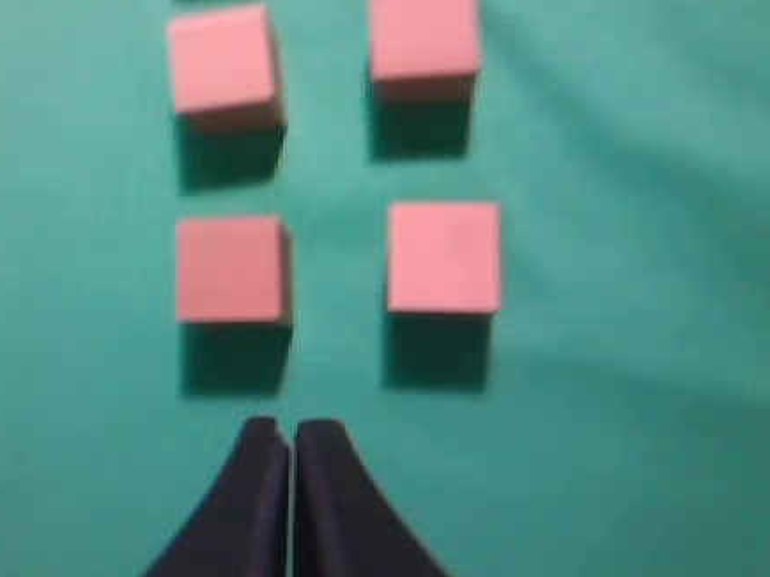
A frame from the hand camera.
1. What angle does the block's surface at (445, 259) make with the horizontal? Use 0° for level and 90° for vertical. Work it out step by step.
Normal (right, down, forward): (-0.03, -0.11, -0.99)
Up: (-0.02, -0.09, -1.00)
Result: 1 deg.
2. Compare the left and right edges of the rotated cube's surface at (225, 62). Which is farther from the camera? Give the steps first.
Normal (right, down, forward): (-0.08, -0.06, -1.00)
Result: Left.
